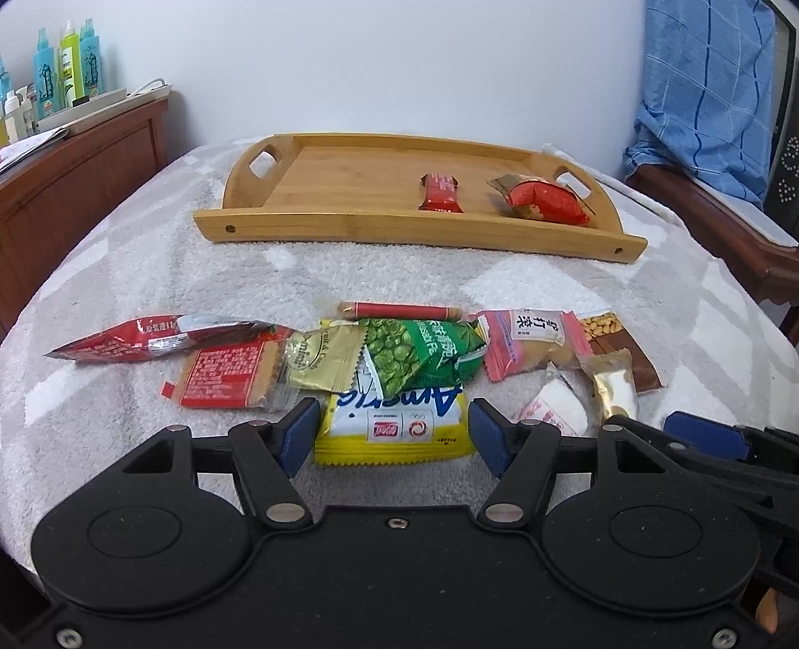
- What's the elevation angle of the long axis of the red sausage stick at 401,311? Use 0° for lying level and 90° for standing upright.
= 1°
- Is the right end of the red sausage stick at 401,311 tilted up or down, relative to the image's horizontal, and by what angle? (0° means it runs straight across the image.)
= Down by 2°
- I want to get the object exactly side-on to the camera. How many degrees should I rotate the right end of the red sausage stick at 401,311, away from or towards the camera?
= Turn it towards the camera by 3°
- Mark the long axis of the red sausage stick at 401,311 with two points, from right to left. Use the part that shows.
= 467,314 and 336,309
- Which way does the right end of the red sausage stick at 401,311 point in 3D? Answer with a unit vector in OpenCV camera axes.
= (1.00, 0.03, 0.05)
